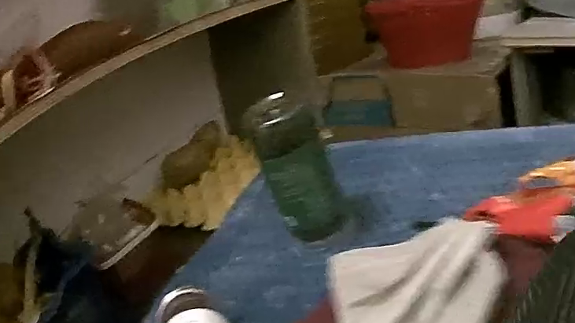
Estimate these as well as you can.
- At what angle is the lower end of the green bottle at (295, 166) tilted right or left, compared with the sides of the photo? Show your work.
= Ends: lower (325, 237); upper (270, 95)
Result: Right by 21 degrees.
